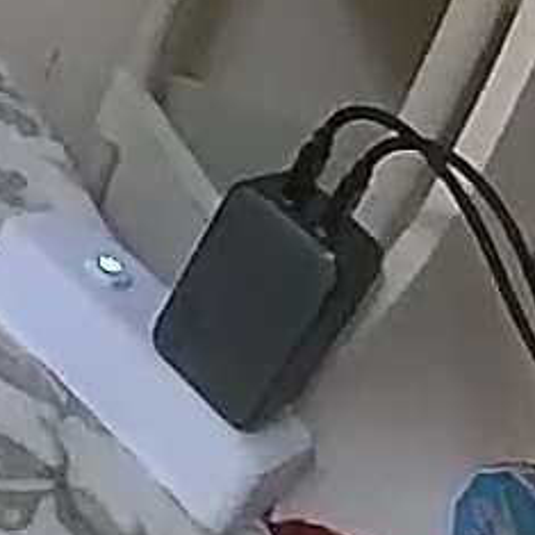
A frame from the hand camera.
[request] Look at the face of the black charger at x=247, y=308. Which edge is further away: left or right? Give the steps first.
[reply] Normal (right, down, forward): (-0.44, 0.17, -0.88)
Result: The left edge.
